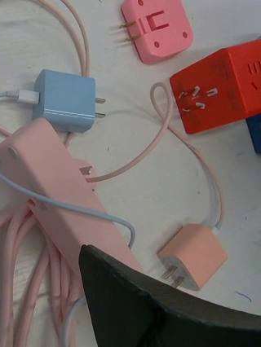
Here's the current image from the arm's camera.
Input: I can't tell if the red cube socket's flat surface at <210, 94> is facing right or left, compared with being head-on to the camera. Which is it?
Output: Left
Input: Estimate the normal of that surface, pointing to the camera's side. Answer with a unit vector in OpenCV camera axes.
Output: (-0.72, 0.33, -0.61)
